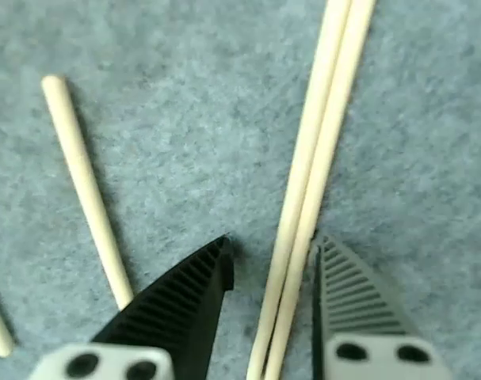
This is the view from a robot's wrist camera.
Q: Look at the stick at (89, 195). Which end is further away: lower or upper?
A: Lower.
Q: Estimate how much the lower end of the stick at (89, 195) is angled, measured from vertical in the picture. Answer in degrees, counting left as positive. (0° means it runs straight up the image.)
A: -18
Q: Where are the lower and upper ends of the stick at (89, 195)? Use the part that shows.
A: (126, 307) and (49, 75)
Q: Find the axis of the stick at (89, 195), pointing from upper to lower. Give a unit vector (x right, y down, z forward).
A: (0.11, 0.90, 0.42)
